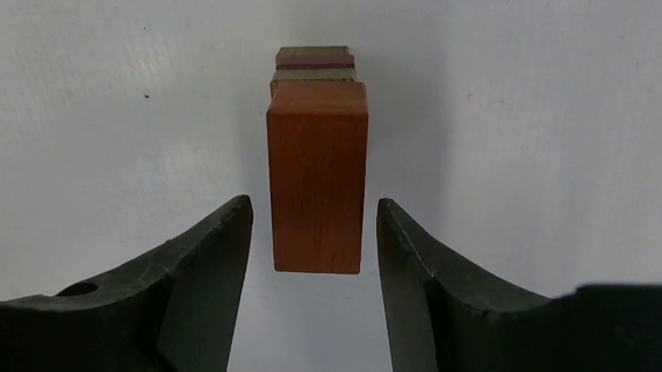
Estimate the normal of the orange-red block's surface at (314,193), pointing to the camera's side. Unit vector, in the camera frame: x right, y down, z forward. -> x=-0.02, y=0.49, z=-0.87
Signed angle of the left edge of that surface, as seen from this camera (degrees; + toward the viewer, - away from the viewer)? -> -4
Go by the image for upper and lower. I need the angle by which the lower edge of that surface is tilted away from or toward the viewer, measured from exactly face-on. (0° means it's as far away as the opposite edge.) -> Away from the viewer by 31 degrees.
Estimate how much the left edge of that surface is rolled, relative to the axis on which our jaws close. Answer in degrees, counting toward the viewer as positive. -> -1
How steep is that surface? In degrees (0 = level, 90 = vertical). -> 2 degrees.
